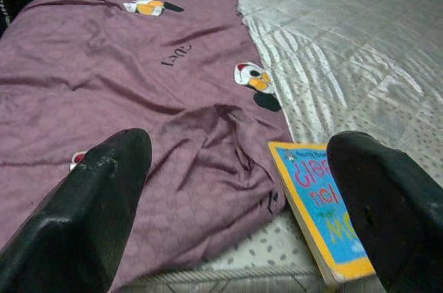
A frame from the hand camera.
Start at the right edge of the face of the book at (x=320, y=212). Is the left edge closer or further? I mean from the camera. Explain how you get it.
Normal (right, down, forward): (0.38, -0.64, -0.67)
Result: Closer
